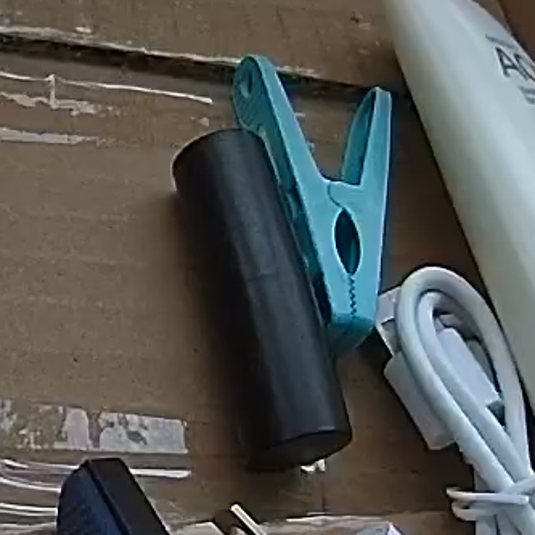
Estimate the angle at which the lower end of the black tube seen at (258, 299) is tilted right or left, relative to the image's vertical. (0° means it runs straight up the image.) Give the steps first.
Ends: lower (294, 467); upper (214, 132)
Result: right by 13 degrees
